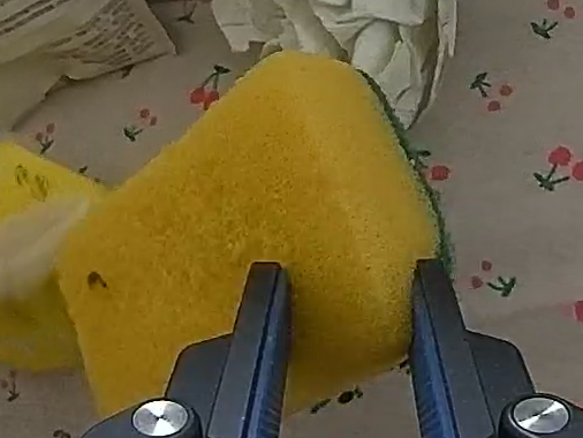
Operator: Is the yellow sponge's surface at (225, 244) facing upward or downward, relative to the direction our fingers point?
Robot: up
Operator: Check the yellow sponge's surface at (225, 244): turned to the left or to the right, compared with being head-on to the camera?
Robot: left
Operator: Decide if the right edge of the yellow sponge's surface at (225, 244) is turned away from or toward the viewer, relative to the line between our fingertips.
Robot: toward
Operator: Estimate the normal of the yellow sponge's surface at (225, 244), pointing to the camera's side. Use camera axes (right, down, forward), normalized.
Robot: [-0.60, -0.01, -0.80]
